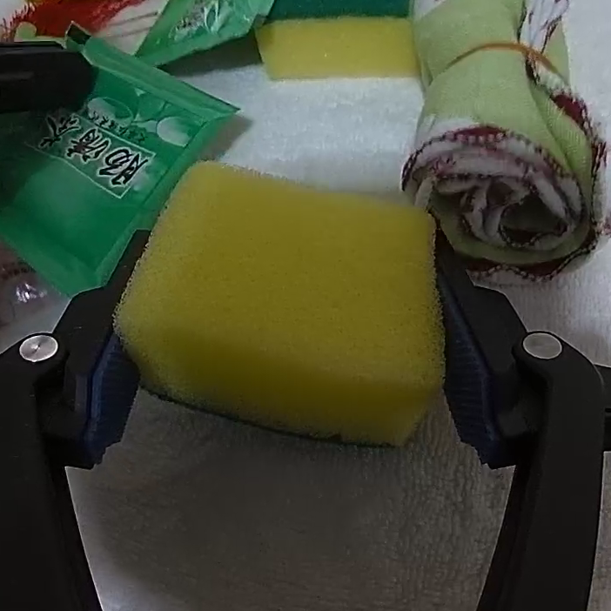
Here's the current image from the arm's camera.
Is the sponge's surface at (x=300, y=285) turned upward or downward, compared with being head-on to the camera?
Up

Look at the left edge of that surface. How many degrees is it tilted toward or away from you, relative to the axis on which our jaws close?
7° toward

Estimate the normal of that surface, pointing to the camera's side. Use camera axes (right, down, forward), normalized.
(0.15, -0.55, -0.82)

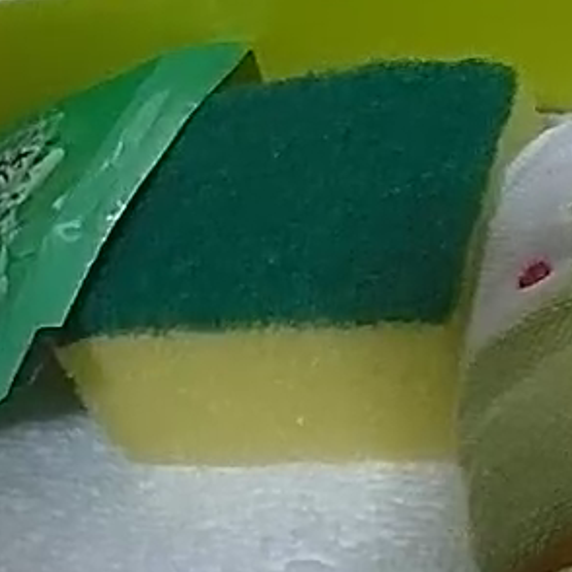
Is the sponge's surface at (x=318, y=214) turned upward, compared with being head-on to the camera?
Yes

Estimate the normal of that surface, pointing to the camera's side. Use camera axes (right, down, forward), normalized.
(-0.34, -0.64, -0.69)

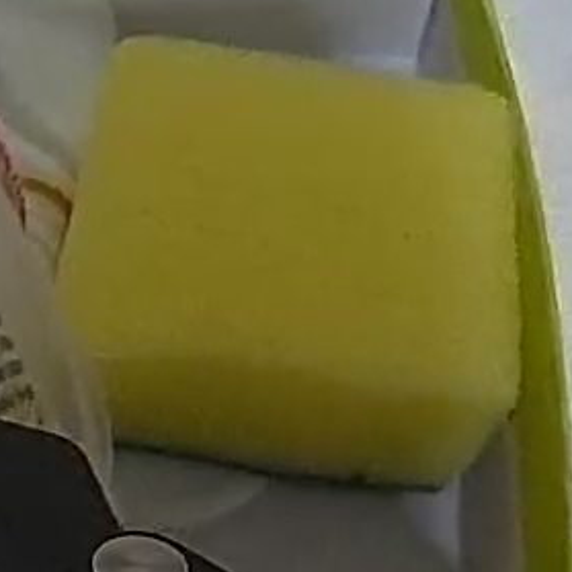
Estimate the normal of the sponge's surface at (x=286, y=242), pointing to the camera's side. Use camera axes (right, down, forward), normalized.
(0.15, -0.39, -0.91)

